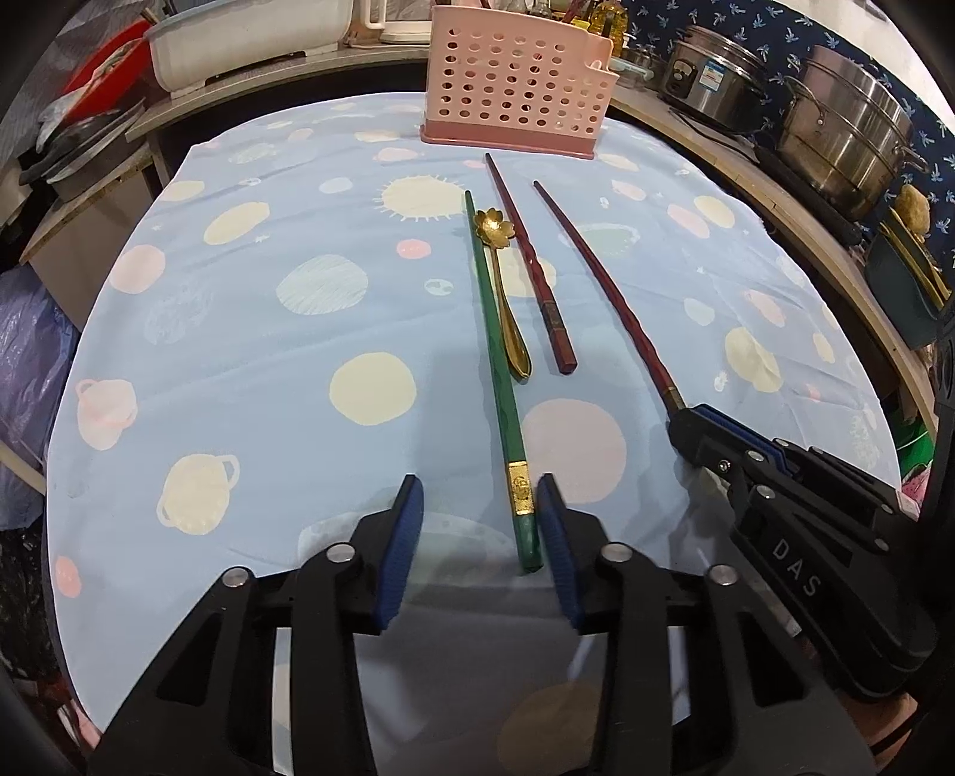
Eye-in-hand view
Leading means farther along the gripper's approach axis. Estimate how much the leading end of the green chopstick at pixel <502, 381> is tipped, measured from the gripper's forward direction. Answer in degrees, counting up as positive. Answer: 42
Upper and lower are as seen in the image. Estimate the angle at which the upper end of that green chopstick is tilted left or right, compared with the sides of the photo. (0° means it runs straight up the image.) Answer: left by 10 degrees
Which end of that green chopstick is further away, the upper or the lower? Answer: the upper end
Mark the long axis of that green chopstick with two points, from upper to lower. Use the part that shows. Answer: <466, 191> and <532, 571>
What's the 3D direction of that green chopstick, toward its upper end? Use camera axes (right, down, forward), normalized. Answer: [-0.11, -0.84, 0.53]
